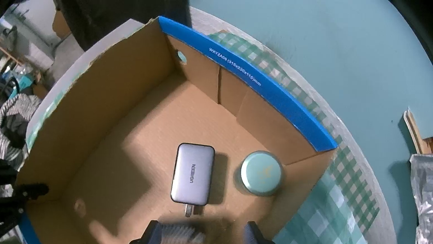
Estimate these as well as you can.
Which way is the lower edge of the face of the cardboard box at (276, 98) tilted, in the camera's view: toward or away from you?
Away from me.
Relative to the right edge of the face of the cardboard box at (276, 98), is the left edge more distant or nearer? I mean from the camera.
More distant.
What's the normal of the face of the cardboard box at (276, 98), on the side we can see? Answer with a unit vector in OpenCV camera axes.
(-0.68, 0.63, -0.37)
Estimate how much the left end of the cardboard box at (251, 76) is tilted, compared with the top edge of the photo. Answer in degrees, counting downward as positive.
-37
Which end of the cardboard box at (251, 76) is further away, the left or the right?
The left end.
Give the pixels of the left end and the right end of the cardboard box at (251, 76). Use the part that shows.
(155, 23) and (329, 153)
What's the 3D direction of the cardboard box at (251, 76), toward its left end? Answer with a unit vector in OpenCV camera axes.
(-0.72, -0.65, 0.25)
